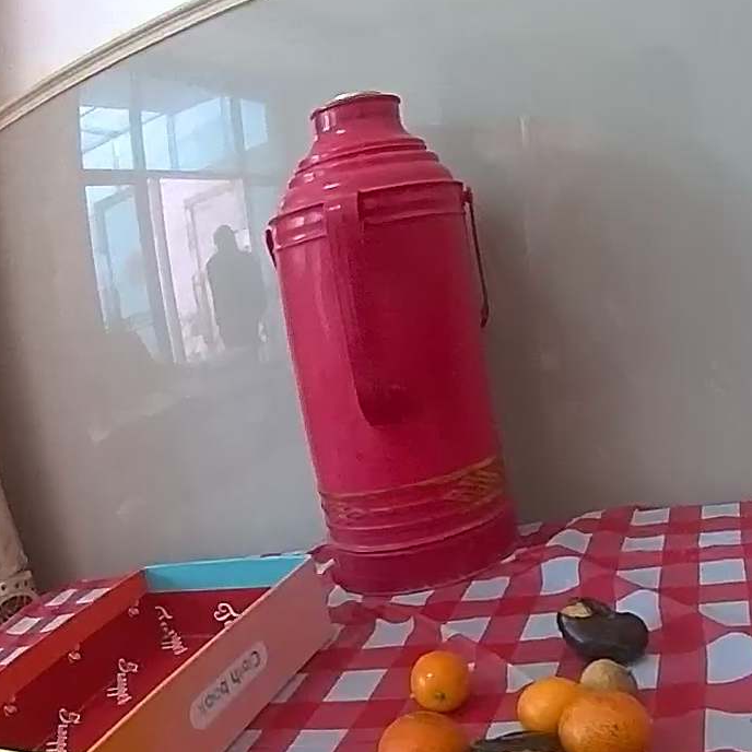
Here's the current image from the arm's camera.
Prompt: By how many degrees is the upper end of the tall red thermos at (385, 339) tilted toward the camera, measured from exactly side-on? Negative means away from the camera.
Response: 3

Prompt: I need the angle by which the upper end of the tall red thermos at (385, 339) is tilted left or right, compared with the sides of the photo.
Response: Left by 8 degrees.

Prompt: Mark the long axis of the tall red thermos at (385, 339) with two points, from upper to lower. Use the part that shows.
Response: (357, 93) and (431, 587)

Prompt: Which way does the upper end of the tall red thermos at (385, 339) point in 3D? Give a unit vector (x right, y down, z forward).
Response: (-0.18, -0.98, -0.09)

